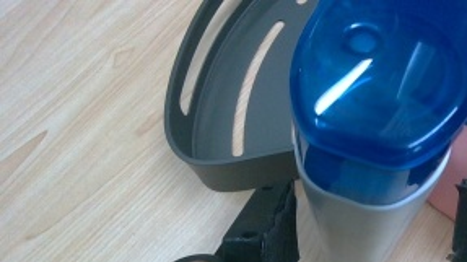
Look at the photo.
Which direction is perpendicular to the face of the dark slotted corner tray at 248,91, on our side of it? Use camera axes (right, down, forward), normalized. (-0.27, -0.49, -0.83)
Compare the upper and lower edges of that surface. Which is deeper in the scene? The upper edge
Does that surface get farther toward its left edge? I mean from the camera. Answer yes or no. Yes
